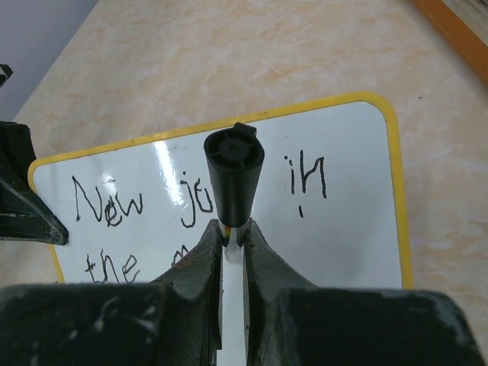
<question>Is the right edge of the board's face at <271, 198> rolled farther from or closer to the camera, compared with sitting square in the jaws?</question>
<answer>Closer.</answer>
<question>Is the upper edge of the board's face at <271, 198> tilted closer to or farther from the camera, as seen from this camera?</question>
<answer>Closer.</answer>
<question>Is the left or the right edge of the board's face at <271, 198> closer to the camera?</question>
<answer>Right.</answer>
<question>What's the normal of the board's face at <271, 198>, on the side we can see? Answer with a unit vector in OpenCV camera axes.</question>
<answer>x=-0.32, y=0.21, z=-0.92</answer>
